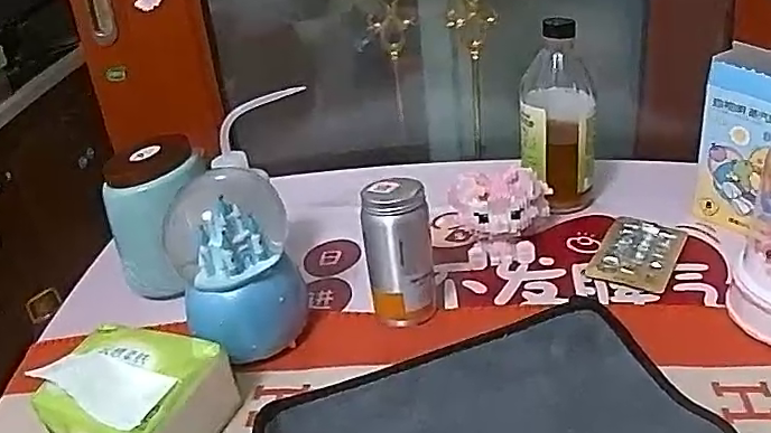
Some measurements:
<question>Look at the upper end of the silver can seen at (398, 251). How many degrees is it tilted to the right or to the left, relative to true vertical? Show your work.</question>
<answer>Ends: upper (391, 177); lower (407, 325)
Axis, lower to upper (right, down, forward): [-0.11, -0.93, -0.35]
Up: [-0.13, -0.87, -0.48]
Result: 2° right.</answer>
